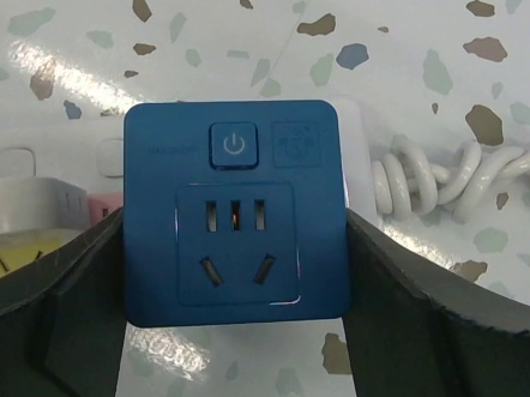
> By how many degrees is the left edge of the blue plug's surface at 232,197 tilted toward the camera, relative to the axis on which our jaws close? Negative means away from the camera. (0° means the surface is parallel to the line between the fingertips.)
3
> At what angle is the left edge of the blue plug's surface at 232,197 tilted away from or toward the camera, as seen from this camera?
2° toward.
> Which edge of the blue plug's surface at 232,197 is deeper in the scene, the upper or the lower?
Upper.
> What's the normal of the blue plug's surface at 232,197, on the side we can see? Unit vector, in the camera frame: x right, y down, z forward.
(0.11, -0.16, -0.98)
